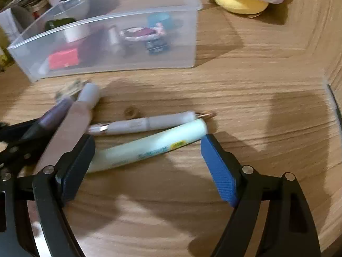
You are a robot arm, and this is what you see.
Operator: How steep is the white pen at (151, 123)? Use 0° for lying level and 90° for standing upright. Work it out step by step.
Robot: Ends: left (87, 131); right (215, 112)
Axis, right to left (right, down, forward): [-0.99, 0.16, -0.05]
Up: [-0.06, -0.46, -0.88]
Result: 1 deg
